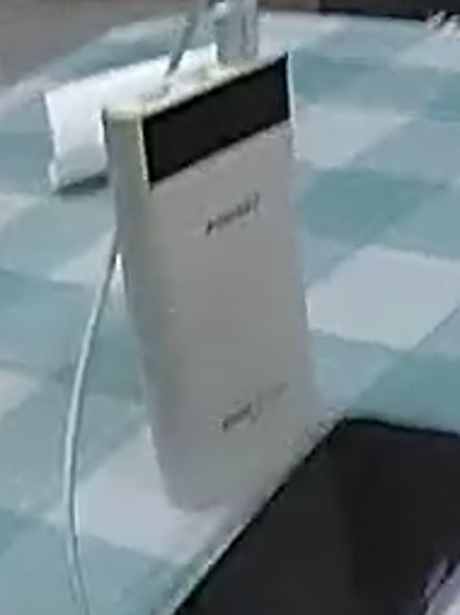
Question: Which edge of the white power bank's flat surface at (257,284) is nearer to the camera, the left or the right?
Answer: left

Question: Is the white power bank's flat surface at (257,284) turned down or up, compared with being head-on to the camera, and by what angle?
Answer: 17° down

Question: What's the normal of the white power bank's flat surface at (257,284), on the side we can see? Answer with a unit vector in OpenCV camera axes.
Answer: [0.60, 0.24, -0.76]

